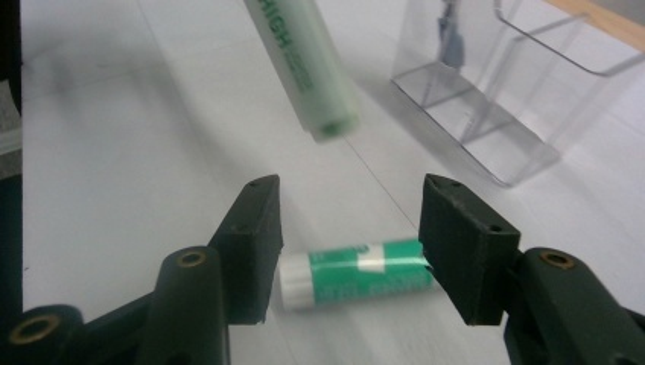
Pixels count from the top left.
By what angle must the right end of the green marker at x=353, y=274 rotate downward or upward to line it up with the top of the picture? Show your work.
Ends: right x=427, y=261; left x=281, y=287
Result: turn it 10 degrees down
